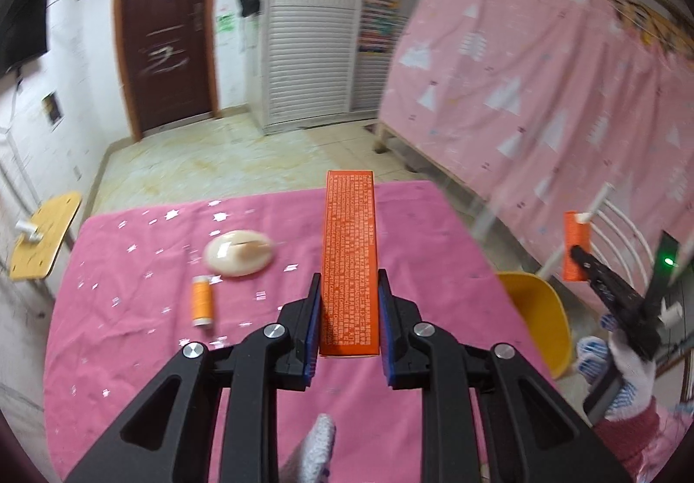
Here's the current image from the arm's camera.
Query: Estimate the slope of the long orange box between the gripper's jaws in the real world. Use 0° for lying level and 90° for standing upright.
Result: 17°
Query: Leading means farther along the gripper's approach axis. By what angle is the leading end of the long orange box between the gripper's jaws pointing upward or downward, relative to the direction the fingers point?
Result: 45° up
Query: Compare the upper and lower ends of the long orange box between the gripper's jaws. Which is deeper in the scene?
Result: upper
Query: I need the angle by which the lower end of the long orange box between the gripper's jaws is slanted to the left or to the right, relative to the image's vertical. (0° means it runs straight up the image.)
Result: 1° left
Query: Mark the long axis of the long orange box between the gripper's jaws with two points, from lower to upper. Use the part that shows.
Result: 348,357 and 350,170
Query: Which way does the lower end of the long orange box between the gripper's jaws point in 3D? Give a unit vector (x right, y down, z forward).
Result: [-0.01, 0.91, -0.41]
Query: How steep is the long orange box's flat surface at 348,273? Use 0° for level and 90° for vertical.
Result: 18°
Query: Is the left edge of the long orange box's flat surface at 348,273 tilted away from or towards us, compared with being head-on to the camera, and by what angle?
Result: 1° away
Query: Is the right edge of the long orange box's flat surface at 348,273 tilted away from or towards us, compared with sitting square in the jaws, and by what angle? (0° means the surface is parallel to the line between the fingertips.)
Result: 2° towards
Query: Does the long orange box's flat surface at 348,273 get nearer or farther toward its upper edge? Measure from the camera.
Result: farther
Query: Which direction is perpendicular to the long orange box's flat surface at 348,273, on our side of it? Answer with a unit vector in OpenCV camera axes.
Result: [-0.03, -0.41, -0.91]
